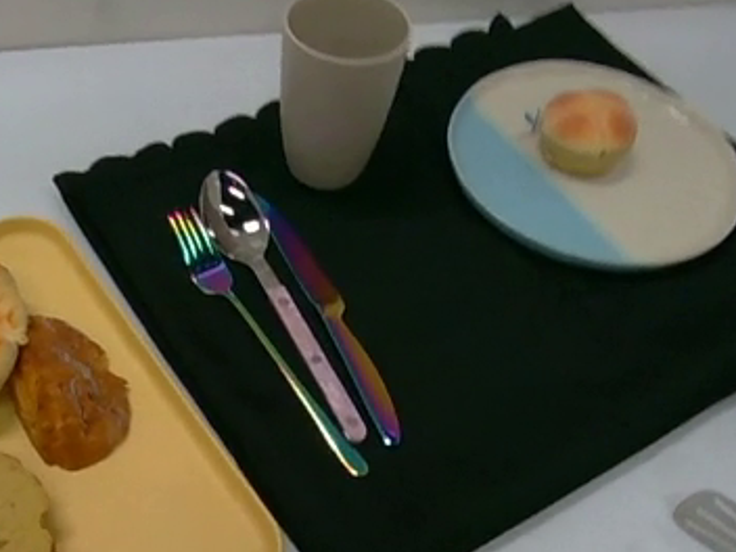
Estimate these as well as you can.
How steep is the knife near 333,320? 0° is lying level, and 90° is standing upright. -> 1°.
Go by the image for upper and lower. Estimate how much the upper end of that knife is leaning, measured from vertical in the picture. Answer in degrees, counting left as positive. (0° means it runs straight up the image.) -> 29
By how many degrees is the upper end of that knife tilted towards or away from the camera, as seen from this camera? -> 35° away from the camera.
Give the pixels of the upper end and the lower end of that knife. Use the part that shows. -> 263,194 and 401,441
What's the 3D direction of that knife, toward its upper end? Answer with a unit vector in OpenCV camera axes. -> (-0.44, -0.69, 0.57)
